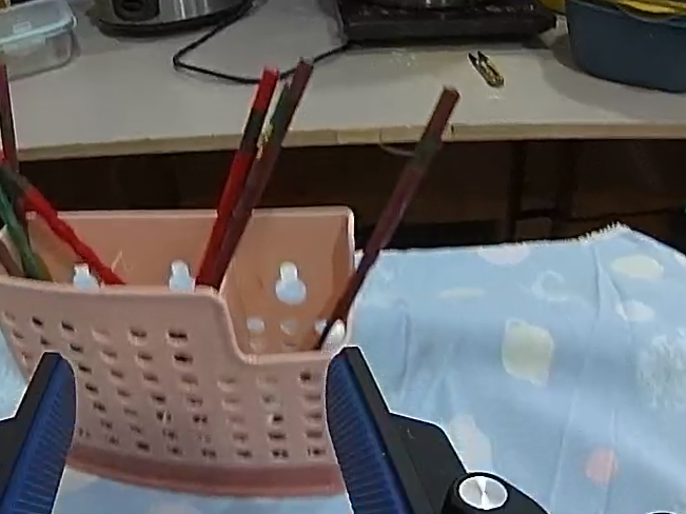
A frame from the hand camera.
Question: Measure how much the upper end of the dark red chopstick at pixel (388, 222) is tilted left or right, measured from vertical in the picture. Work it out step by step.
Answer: Ends: upper (455, 89); lower (316, 352)
Result: 28° right

